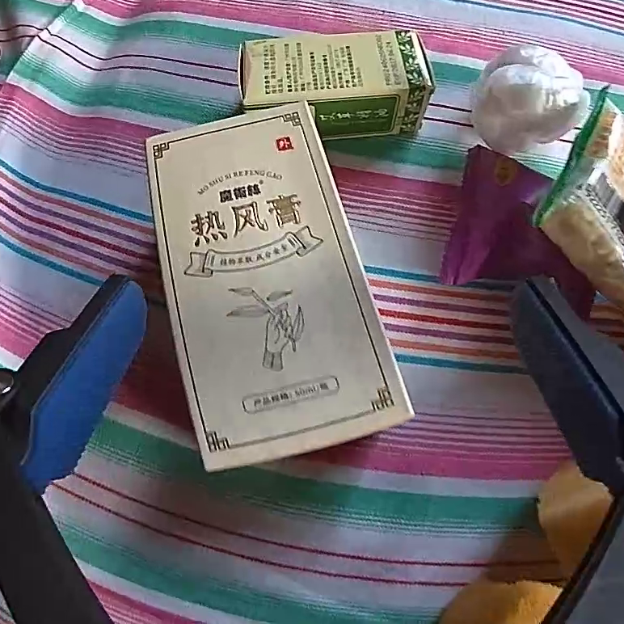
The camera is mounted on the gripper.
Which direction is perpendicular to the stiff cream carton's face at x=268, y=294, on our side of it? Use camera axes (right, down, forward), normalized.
[-0.02, -0.23, -0.97]
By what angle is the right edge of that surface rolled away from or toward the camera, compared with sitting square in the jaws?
0°
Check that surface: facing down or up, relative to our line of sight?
up
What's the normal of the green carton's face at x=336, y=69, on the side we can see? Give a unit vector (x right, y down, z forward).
[-0.03, -0.17, -0.98]
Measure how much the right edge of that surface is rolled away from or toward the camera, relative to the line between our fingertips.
0°
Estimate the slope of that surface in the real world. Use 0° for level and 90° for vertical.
3°
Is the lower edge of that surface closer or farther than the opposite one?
closer
